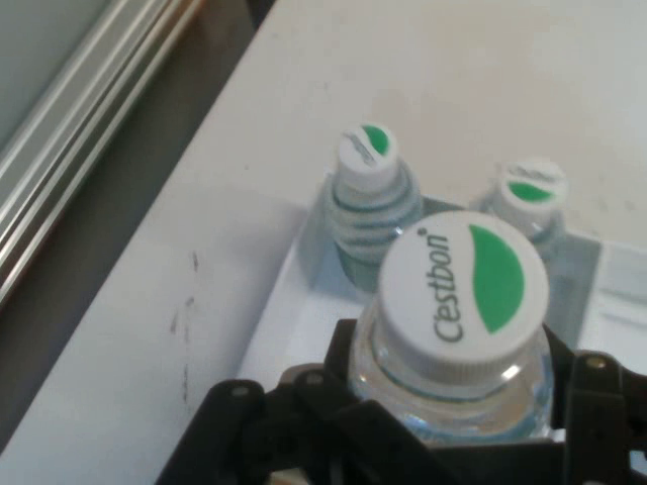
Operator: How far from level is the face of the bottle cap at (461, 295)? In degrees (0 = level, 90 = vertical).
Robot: 15 degrees
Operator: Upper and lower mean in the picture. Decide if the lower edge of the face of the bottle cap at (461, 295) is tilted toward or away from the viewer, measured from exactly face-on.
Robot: toward the viewer
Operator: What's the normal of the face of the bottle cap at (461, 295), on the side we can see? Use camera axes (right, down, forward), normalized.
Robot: x=-0.05, y=-0.62, z=-0.78
